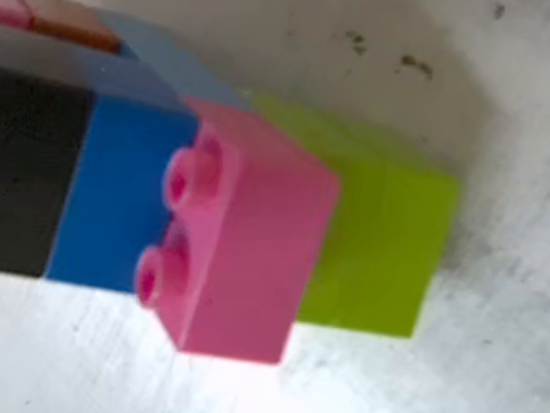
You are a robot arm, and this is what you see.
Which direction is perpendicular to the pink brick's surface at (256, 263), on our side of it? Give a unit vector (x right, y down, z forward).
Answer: [0.40, 0.43, -0.81]
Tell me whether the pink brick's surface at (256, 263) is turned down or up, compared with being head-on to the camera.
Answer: down
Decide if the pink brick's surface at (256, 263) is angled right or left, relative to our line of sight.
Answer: right
